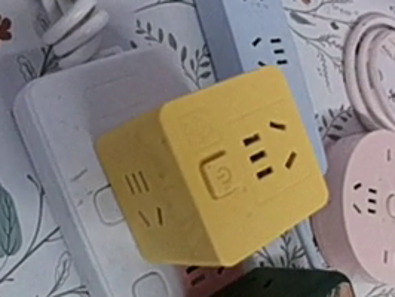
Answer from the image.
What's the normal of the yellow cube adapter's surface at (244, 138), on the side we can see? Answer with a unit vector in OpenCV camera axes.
[0.52, -0.17, -0.84]
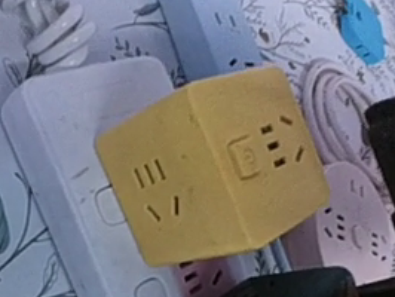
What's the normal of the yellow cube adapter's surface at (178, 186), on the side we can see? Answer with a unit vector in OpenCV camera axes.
[-0.65, 0.23, -0.72]
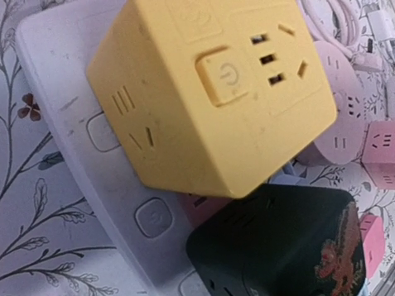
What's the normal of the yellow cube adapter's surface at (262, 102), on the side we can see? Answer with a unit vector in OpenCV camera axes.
[0.51, -0.07, -0.86]
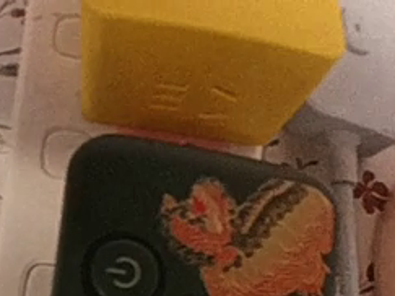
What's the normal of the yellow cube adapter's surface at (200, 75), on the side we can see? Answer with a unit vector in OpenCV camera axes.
[-0.04, 0.93, -0.37]
